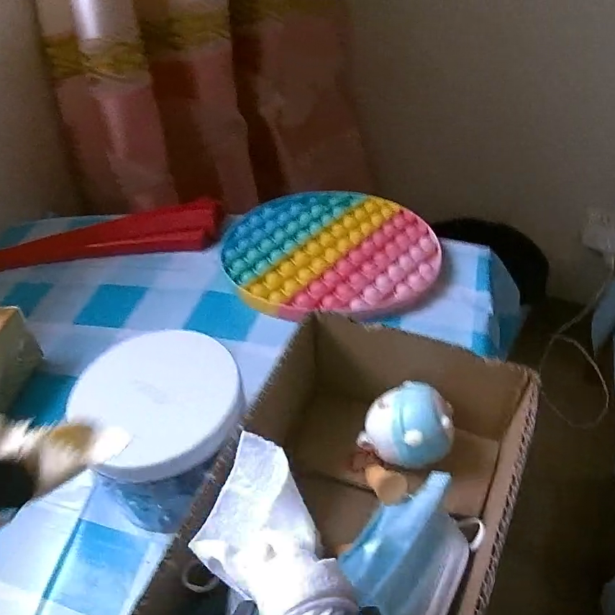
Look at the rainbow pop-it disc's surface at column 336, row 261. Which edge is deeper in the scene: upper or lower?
Upper.

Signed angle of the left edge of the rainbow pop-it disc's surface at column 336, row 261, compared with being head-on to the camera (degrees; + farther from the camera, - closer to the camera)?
0

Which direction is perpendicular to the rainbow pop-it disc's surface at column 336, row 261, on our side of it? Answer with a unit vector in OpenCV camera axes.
[-0.04, -0.76, -0.65]

